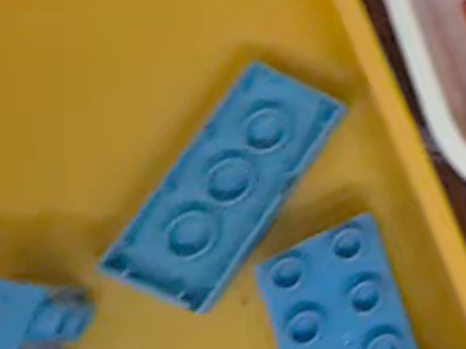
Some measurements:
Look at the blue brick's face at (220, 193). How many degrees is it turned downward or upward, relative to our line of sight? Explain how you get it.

Normal (right, down, forward): [-0.18, -0.12, -0.98]
Result: 6° upward

